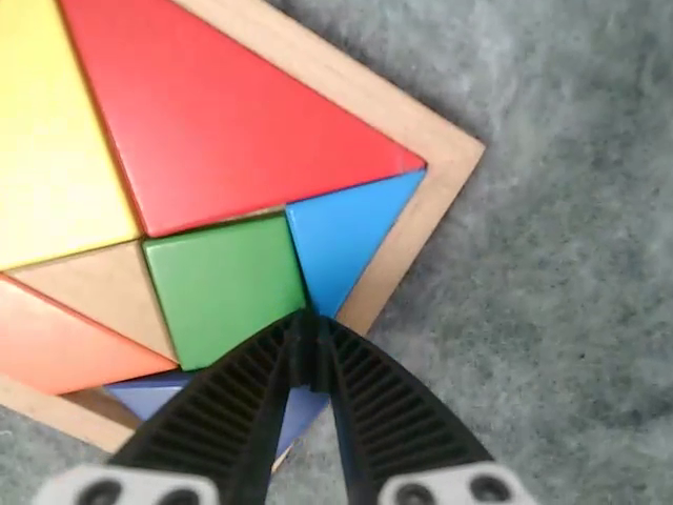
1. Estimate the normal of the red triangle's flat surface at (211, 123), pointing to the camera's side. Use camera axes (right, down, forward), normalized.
(0.03, 0.27, -0.96)
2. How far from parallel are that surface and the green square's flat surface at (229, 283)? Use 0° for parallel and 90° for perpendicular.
1°.
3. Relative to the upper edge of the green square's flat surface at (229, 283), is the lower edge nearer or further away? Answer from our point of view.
Further away.
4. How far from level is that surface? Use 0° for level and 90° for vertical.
1°.
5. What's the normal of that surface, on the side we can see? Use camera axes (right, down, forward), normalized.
(0.04, 0.29, -0.96)
